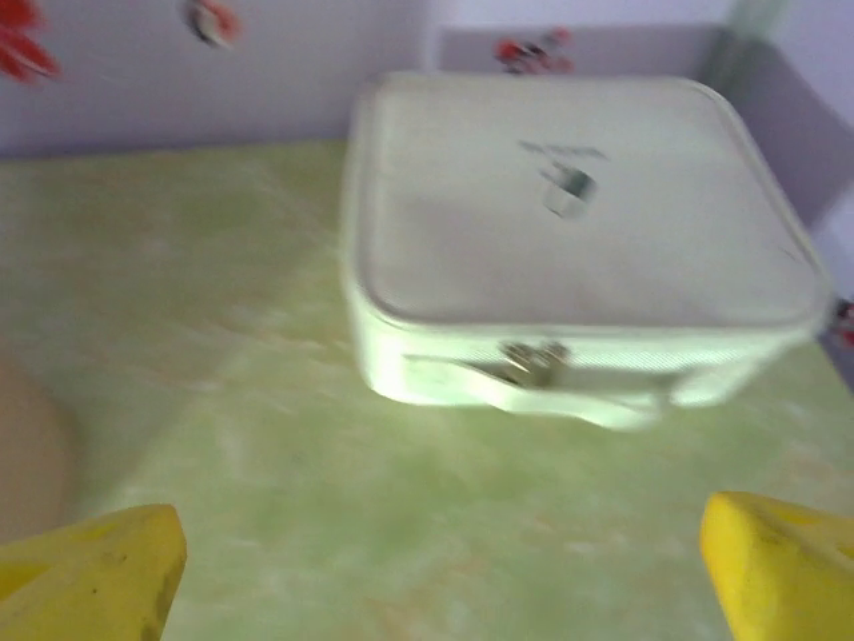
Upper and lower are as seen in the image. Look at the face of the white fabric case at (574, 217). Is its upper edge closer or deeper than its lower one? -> deeper
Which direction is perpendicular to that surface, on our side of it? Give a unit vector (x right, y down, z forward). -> x=0.03, y=-0.55, z=-0.83
